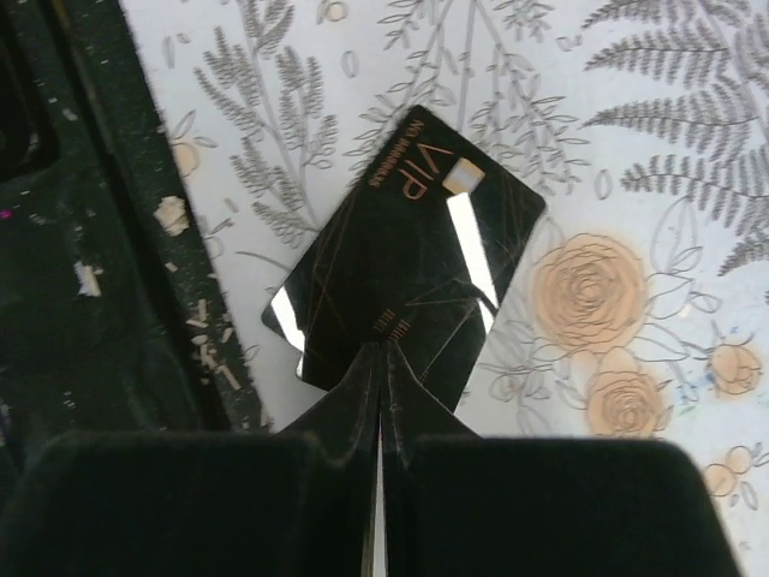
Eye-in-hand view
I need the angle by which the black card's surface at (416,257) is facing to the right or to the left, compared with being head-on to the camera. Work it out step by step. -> Normal (right, down, forward): (0.02, 0.06, -1.00)
Result: 5 degrees to the right.
